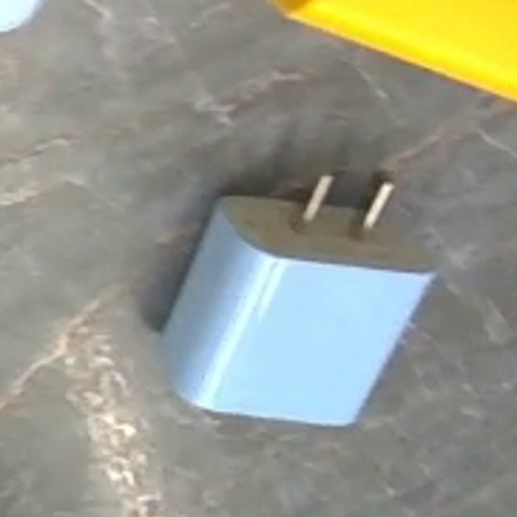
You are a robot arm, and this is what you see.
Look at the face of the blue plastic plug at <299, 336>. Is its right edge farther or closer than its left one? farther
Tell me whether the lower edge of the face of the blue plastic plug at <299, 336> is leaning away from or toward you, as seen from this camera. away
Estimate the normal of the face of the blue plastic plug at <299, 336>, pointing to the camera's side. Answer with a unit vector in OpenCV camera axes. x=0.32, y=0.53, z=-0.79
